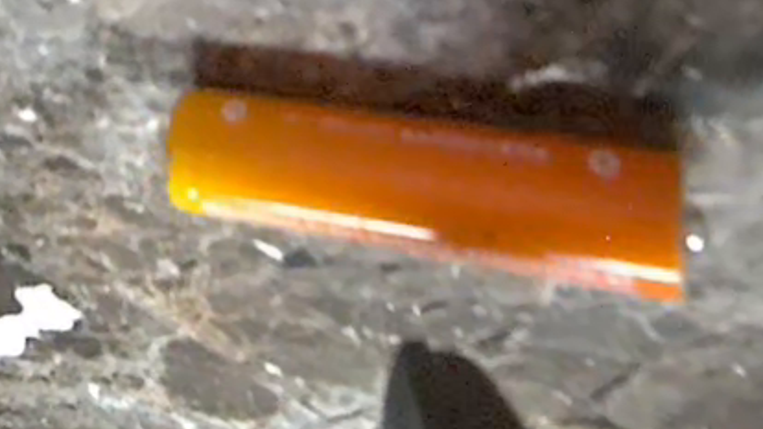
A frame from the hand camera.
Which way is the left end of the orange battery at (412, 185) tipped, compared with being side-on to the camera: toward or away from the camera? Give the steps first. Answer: Ends: left (168, 145); right (683, 230)
Axis, right to left (right, down, forward): (-0.97, -0.12, 0.23)
Result: Away.
